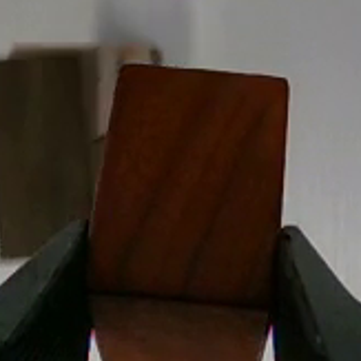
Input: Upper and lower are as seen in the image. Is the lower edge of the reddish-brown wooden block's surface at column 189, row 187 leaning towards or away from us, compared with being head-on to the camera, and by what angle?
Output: Towards us by 13°
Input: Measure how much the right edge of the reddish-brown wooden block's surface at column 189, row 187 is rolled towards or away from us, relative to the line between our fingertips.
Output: Towards us by 2°
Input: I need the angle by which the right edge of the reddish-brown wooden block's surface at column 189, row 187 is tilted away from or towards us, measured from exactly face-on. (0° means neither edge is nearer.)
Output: Towards us by 4°
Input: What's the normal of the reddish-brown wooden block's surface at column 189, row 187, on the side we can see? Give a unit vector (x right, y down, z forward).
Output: x=-0.07, y=-0.22, z=-0.97
